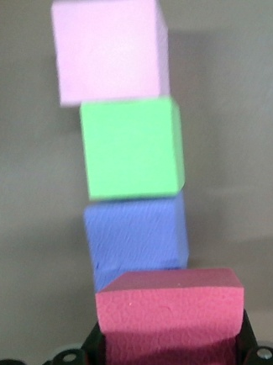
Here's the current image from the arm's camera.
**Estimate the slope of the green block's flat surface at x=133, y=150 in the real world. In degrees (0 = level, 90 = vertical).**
3 deg.

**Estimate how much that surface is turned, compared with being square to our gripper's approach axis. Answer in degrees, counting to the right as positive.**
-6

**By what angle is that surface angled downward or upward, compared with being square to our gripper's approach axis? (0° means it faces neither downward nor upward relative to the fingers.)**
Down by 4 deg.

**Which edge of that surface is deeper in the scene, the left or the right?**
Left.

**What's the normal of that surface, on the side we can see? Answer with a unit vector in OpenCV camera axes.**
x=-0.27, y=0.13, z=-0.95

